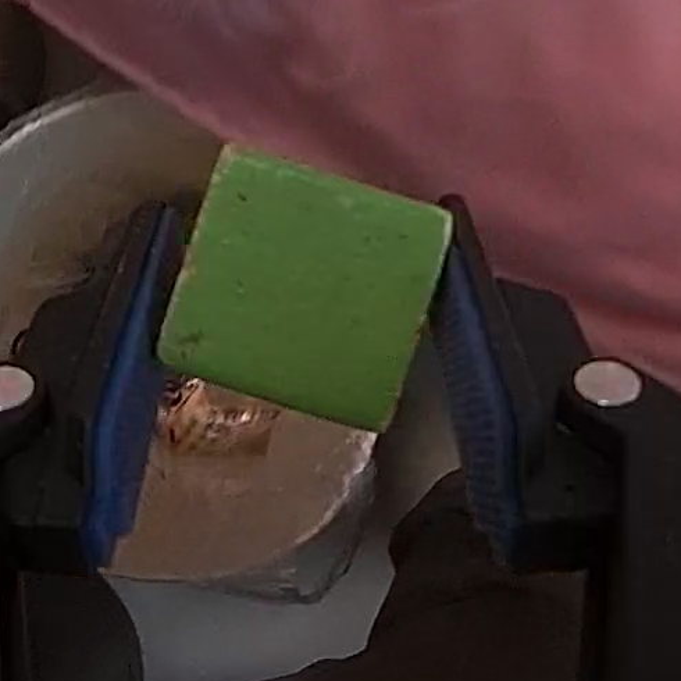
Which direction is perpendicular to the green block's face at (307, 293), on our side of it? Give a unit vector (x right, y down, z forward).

x=0.03, y=0.14, z=-0.99

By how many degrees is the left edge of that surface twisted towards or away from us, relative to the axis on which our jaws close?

Away by 1°.

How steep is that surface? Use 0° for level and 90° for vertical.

5°.

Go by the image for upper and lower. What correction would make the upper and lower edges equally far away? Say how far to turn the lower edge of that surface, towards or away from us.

Turn it towards us by 5°.

